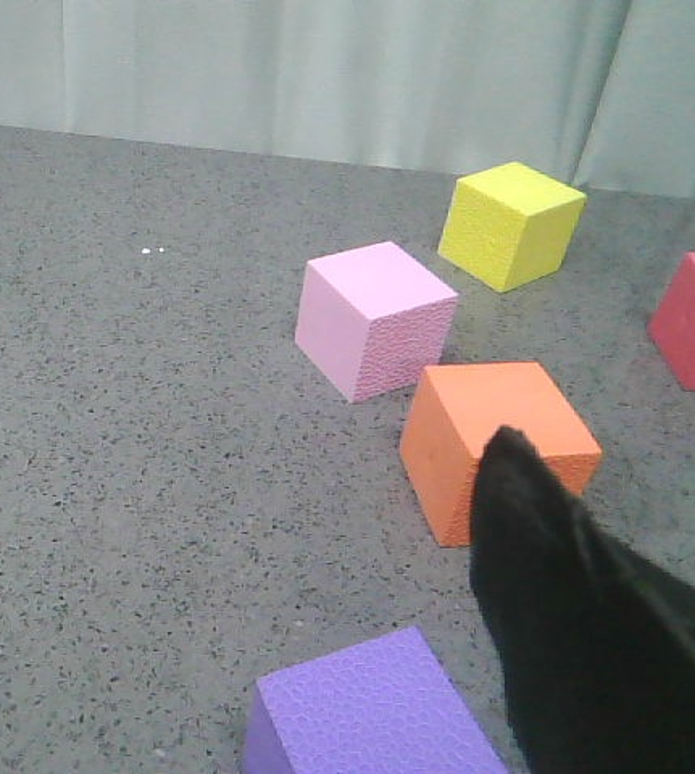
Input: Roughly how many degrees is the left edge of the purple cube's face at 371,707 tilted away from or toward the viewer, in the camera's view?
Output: toward the viewer by 12°
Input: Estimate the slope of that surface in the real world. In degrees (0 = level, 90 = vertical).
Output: 1°
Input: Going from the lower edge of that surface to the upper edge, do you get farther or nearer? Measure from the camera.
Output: farther
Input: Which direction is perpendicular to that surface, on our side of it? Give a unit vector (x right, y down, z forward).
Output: x=0.16, y=-0.75, z=-0.64
